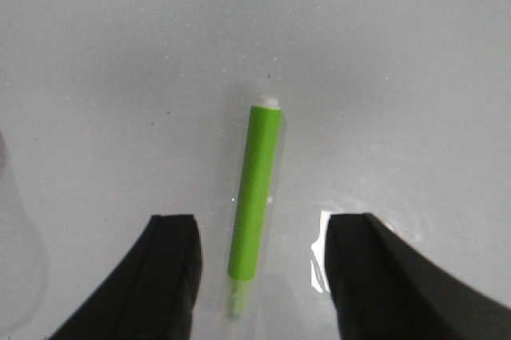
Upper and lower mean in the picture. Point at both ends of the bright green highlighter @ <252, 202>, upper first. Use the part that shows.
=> <269, 97> and <235, 318>
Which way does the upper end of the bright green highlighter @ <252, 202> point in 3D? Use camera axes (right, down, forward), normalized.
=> [0.15, -0.96, -0.23]
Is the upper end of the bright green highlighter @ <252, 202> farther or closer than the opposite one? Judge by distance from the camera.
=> closer
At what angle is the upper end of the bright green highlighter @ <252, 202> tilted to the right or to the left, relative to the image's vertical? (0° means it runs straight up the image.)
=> right by 9 degrees
